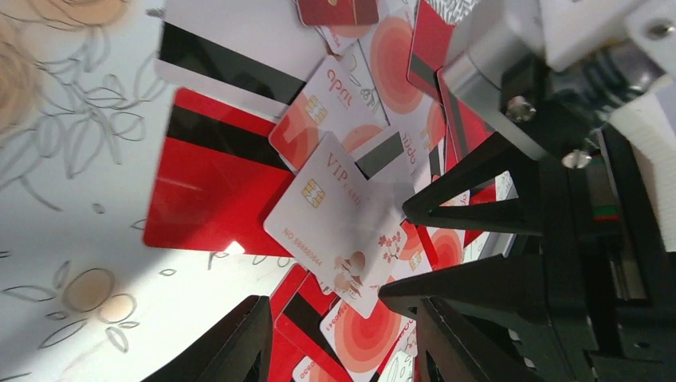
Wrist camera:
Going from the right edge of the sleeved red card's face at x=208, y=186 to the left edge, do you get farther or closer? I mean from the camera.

Closer

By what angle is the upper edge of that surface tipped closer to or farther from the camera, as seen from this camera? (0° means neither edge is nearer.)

Closer by 3°

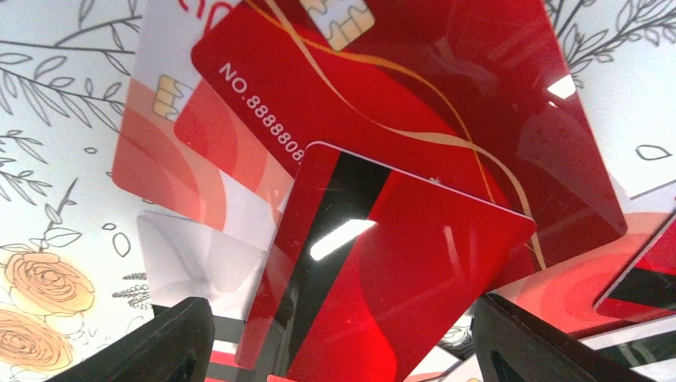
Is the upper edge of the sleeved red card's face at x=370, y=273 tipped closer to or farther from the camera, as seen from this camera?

Closer

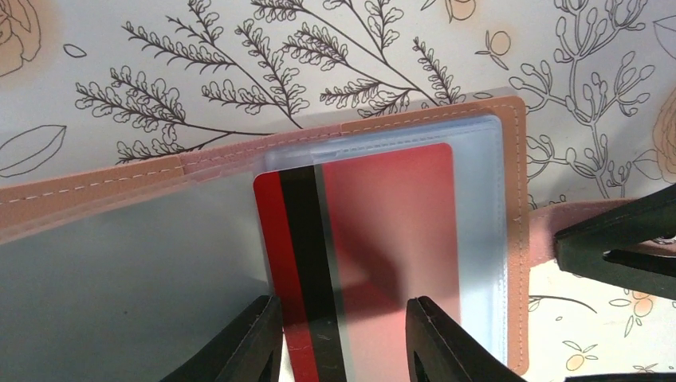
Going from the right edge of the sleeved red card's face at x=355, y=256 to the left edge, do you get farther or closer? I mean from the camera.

Closer

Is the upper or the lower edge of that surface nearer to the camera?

Upper

